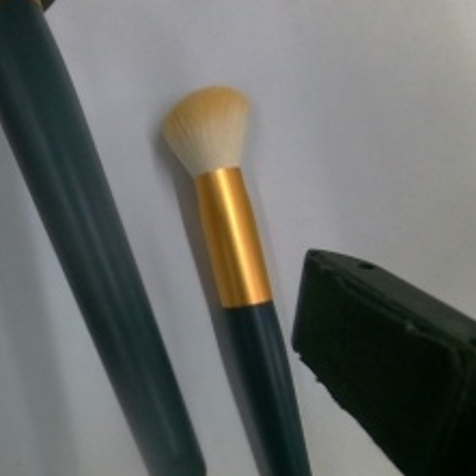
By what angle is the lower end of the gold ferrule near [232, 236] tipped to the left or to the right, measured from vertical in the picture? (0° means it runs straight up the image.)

To the right by 13°

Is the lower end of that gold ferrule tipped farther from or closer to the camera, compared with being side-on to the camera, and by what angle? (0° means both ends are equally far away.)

Farther from the camera by 2°

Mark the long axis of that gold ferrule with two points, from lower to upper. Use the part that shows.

[248, 305] and [217, 169]

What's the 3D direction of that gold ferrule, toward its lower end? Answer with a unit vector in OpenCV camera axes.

x=0.21, y=0.98, z=0.03

